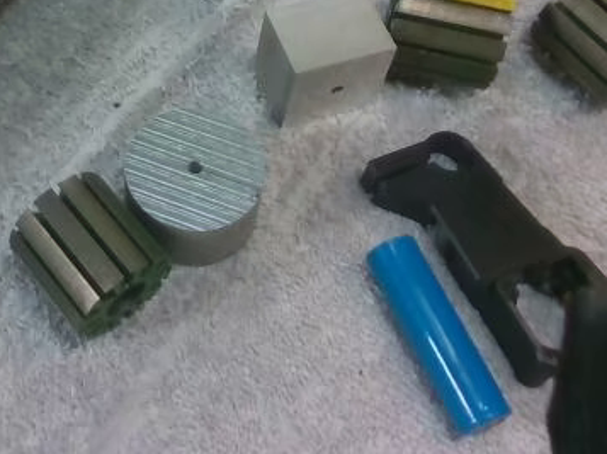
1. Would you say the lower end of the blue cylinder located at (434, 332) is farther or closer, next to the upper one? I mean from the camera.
Closer.
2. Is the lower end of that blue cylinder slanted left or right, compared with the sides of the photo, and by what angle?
Right by 28 deg.
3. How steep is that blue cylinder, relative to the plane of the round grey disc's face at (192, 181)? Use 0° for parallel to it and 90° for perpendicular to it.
2 deg.
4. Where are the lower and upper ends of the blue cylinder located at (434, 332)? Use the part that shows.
(486, 428) and (385, 242)
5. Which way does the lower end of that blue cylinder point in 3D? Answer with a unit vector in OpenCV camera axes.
x=0.41, y=0.86, z=-0.31
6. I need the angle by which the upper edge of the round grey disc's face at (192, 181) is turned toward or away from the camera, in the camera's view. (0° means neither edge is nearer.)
Away by 29 deg.
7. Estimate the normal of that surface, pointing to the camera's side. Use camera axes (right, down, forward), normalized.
x=0.19, y=-0.45, z=-0.87
